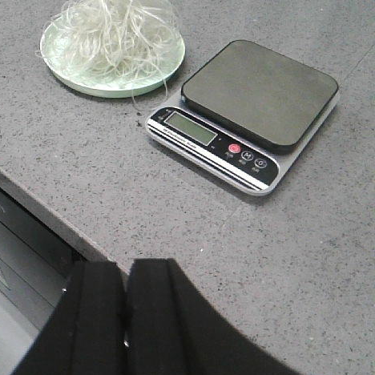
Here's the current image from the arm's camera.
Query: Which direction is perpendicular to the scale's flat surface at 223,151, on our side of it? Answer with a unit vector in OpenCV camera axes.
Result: [0.12, -0.52, -0.84]
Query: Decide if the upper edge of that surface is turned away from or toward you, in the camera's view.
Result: away
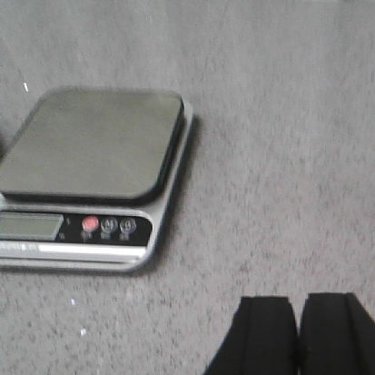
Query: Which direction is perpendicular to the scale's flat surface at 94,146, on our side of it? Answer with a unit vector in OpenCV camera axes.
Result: [-0.15, -0.67, -0.72]
